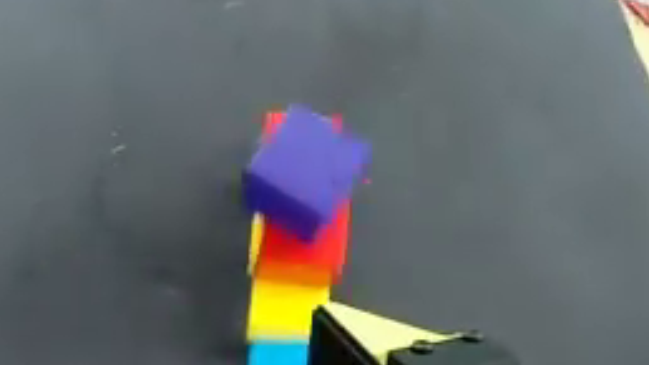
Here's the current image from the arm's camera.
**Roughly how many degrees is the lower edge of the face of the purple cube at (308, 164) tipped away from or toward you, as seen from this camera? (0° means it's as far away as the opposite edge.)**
Toward by 26 degrees

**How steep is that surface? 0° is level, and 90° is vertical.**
2 degrees

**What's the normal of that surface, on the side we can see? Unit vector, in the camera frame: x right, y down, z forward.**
[0.22, -0.41, -0.89]

